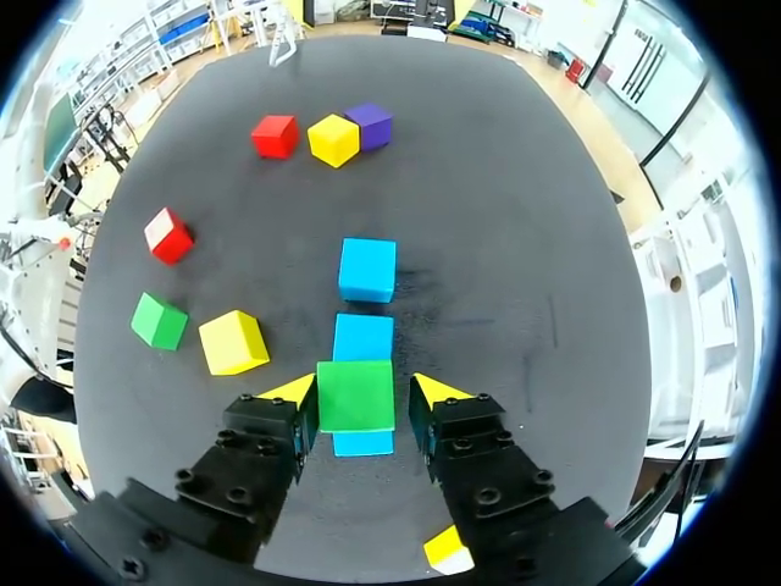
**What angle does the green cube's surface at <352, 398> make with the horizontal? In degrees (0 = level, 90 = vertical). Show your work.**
Normal (right, down, forward): (0.09, -0.28, -0.96)
Up: (0.09, -0.27, -0.96)
Result: 1°

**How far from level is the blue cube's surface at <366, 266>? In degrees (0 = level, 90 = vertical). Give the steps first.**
Normal (right, down, forward): (0.10, -0.24, -0.97)
Up: (0.09, -0.27, -0.96)
Result: 2°

